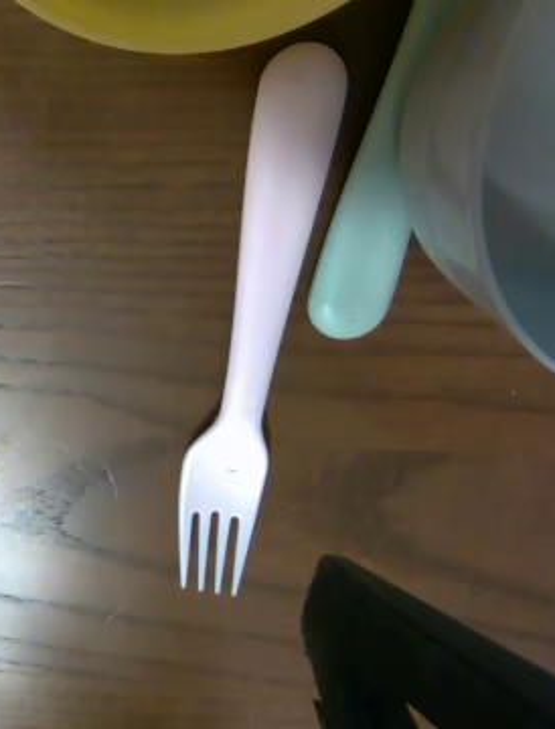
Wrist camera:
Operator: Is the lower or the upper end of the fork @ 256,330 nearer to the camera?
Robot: the upper end
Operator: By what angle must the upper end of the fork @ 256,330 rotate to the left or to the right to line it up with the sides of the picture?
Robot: turn it to the left by 11°
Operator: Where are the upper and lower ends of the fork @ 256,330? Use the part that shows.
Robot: 311,43 and 203,594
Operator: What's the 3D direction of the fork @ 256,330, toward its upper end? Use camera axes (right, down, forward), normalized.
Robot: [0.18, -0.94, -0.29]
